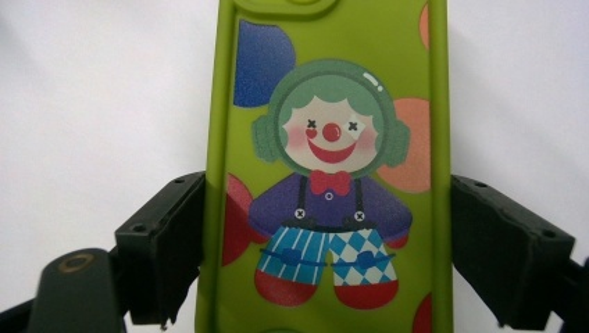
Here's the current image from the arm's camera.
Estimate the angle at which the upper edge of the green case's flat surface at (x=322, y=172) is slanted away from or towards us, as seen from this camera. 6 deg away
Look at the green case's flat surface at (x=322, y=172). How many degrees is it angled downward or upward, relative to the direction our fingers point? 25 deg up
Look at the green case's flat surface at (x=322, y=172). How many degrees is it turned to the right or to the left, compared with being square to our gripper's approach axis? 1 deg left
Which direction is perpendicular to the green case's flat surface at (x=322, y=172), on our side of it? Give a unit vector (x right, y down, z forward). x=-0.01, y=-0.13, z=-0.99
